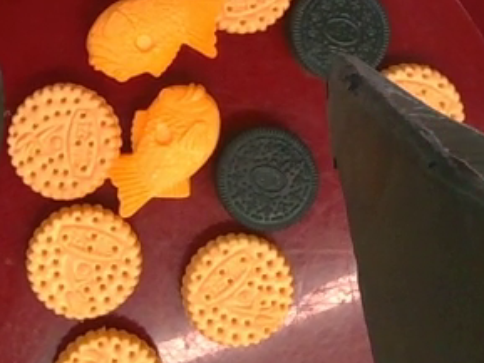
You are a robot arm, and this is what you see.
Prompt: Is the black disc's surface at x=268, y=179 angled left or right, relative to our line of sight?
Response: right

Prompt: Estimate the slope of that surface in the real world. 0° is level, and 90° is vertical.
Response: 2°

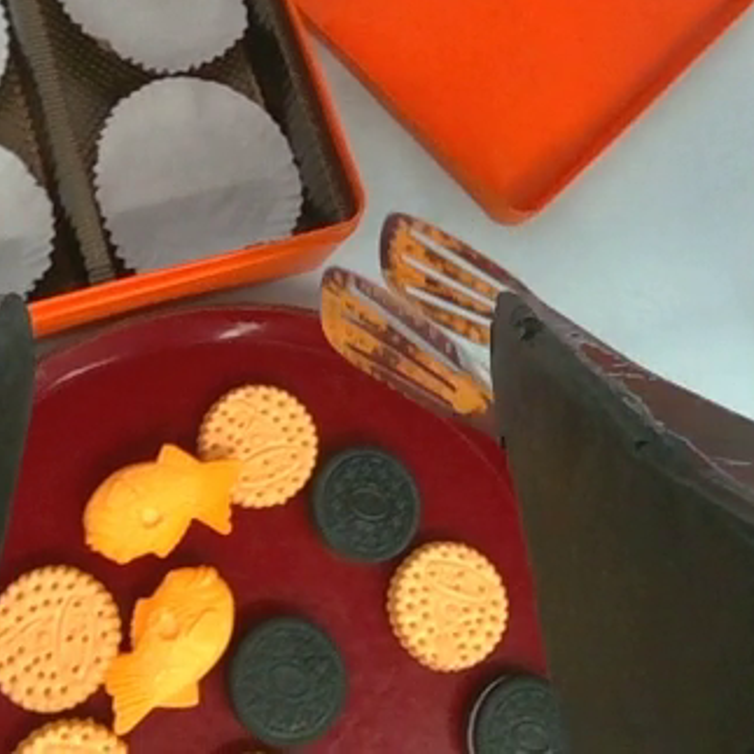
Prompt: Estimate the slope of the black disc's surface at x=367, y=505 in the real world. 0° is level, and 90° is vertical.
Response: 3°

